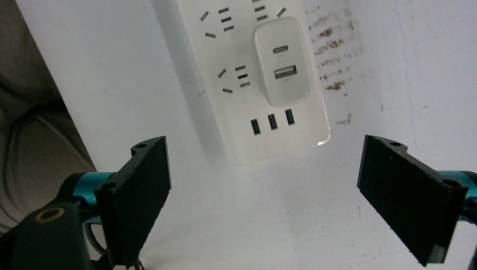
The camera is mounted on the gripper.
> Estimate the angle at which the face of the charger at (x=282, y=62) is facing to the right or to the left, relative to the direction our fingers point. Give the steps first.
Normal (right, down, forward): x=-0.01, y=0.25, z=-0.97
Fingers: x=-0.01, y=-0.31, z=0.95
Result: to the left by 1°
